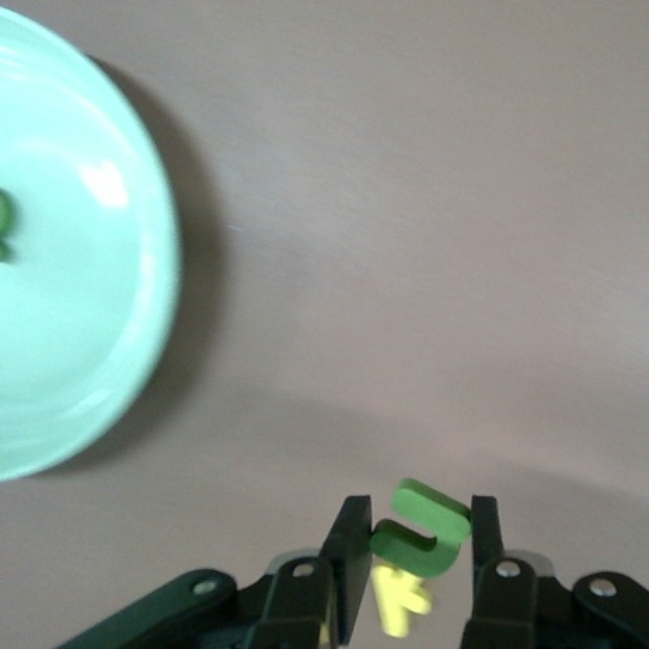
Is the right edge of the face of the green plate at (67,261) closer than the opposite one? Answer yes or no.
Yes.

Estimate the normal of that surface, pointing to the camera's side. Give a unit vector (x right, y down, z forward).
x=-0.31, y=0.04, z=-0.95

